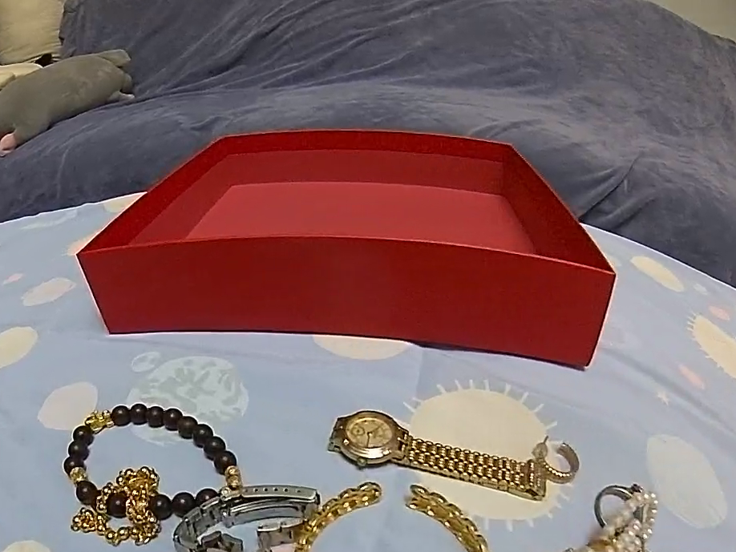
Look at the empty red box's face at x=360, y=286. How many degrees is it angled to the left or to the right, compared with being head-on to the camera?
5 deg left
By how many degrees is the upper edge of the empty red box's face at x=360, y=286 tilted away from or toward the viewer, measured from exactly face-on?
29 deg toward
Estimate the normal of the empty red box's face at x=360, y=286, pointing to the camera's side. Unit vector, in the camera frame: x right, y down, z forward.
(-0.06, 0.46, -0.88)
